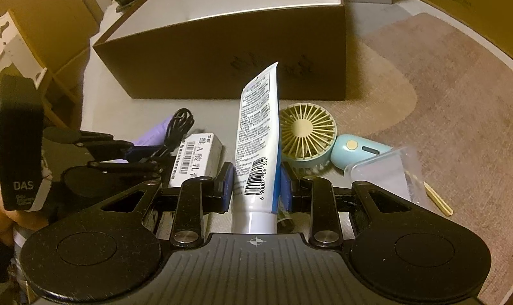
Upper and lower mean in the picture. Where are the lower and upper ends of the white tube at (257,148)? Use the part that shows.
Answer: (253,234) and (261,61)
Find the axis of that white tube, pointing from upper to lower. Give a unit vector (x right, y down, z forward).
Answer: (-0.04, 0.86, -0.50)
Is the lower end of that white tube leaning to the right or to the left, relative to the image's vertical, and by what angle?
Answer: 3 degrees left
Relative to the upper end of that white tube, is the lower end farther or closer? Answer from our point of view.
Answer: closer
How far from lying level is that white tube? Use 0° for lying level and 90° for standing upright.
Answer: 1 degree
